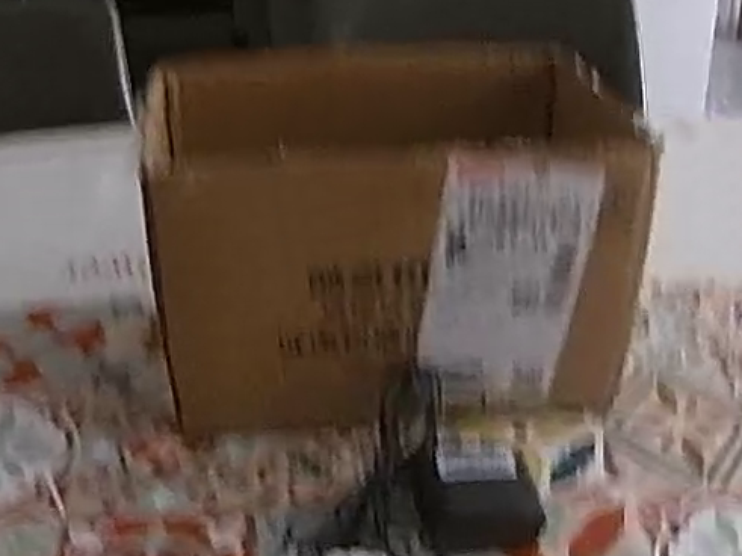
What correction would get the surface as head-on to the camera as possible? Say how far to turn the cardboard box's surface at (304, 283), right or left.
turn it left by 5 degrees
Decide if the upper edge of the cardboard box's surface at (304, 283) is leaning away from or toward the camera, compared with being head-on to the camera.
toward
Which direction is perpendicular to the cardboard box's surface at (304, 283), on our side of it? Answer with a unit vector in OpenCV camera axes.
[0.13, 0.48, -0.87]
